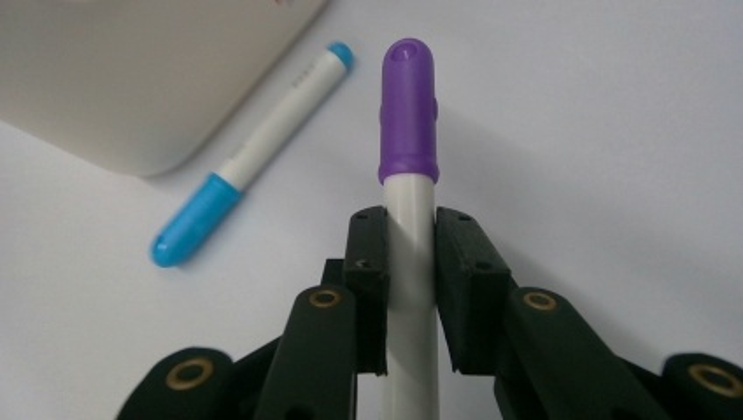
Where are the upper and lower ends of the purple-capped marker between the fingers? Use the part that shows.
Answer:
(x=406, y=39) and (x=410, y=182)
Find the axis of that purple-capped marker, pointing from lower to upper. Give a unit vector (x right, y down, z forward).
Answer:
[-0.01, -0.98, 0.20]
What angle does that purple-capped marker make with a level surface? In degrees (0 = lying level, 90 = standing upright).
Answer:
8°
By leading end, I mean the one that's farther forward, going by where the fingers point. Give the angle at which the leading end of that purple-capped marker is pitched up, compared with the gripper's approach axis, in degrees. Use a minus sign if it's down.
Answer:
61
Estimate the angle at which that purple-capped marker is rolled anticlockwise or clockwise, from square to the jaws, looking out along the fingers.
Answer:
anticlockwise by 1°
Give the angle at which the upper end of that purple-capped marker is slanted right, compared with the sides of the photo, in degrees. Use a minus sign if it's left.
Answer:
-2
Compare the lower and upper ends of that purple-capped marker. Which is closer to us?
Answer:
the lower end
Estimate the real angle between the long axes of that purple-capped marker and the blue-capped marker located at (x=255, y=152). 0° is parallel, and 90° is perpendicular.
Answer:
38°
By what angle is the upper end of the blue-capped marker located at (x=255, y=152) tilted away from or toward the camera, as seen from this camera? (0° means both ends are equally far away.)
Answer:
away from the camera by 6°
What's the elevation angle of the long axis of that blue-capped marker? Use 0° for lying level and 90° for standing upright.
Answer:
1°
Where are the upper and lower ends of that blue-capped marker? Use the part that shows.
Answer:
(x=347, y=47) and (x=157, y=264)
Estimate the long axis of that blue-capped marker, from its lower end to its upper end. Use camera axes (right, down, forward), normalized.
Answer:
[0.61, -0.78, 0.17]
